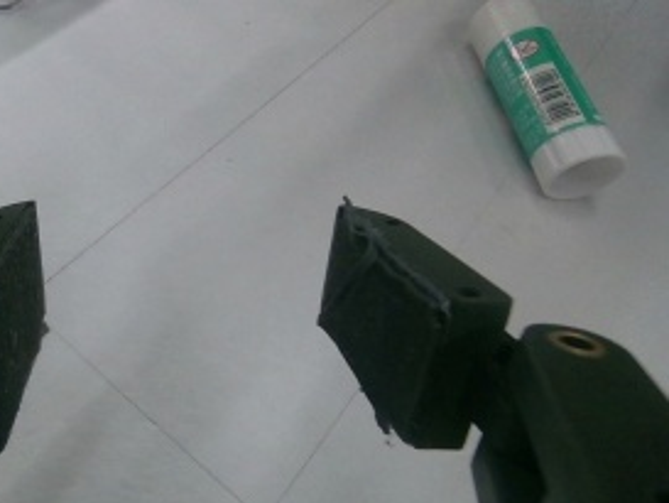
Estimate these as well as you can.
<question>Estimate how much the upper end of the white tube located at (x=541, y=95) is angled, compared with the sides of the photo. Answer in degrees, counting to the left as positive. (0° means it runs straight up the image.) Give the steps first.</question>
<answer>Ends: upper (x=490, y=0); lower (x=593, y=191)
Result: 28</answer>
